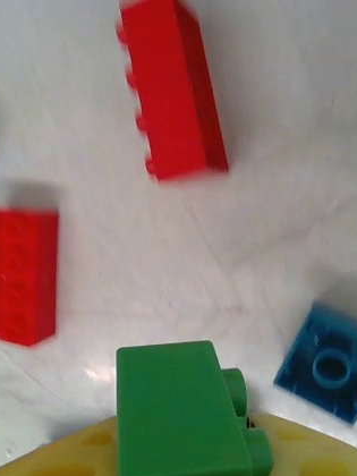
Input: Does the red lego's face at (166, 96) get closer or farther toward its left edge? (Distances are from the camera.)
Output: Farther
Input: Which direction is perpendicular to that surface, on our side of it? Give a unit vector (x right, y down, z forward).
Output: (-0.34, 0.10, -0.94)
